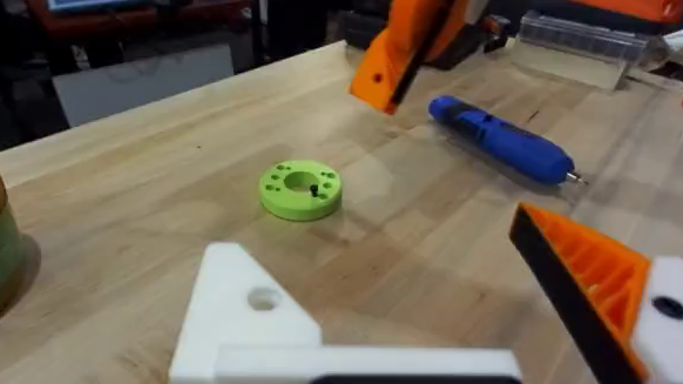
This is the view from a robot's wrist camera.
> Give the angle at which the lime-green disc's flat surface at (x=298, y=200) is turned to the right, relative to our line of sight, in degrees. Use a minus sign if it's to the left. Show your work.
Normal (right, down, forward): x=0.06, y=-0.78, z=-0.62
Result: 0
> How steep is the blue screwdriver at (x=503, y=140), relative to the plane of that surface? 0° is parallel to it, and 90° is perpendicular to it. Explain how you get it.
Ends: right (x=584, y=183); left (x=431, y=101)
Axis, left to right (right, down, forward): x=0.55, y=0.51, z=-0.66
Other normal: x=0.06, y=-0.78, z=-0.62
Result: 3°
